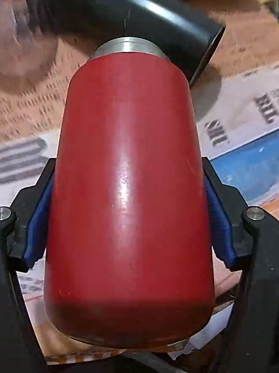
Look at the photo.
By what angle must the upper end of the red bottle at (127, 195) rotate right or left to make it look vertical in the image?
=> Turn it left by 4°.
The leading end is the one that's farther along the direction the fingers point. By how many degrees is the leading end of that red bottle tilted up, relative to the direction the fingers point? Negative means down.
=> 38
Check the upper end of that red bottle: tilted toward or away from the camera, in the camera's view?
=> Away.
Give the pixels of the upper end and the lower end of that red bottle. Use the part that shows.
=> (138, 38) and (114, 347)
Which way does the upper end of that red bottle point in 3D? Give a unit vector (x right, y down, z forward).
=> [0.05, -0.95, 0.30]
